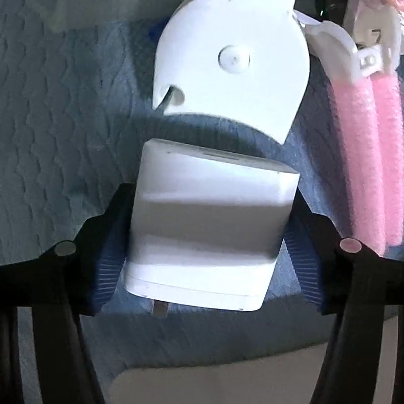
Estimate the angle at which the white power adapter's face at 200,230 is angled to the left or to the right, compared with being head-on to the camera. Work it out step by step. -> Normal (right, down, forward): x=0.04, y=0.29, z=-0.96
Result: right by 2 deg
